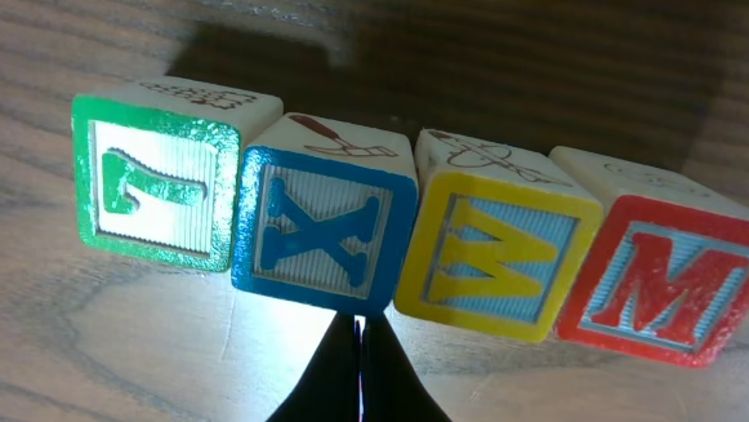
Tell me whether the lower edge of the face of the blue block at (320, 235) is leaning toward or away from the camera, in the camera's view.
Away from the camera
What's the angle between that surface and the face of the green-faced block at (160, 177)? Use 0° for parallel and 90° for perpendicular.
1°
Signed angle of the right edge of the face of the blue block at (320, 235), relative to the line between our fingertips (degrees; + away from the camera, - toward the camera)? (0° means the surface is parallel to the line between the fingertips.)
-3
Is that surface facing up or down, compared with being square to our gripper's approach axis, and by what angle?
5° up
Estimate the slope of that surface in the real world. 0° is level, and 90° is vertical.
2°
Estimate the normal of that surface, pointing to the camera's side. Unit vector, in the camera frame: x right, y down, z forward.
(-0.02, 0.37, -0.93)
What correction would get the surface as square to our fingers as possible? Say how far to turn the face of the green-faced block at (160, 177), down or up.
Turn it 5° down
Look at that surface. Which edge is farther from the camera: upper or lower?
The lower edge
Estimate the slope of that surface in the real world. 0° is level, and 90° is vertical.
1°
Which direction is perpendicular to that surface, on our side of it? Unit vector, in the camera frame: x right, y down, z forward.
(-0.03, 0.38, -0.93)
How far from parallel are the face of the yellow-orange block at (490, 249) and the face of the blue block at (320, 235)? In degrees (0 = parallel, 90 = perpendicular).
0°
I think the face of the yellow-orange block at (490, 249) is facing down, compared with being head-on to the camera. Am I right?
Yes
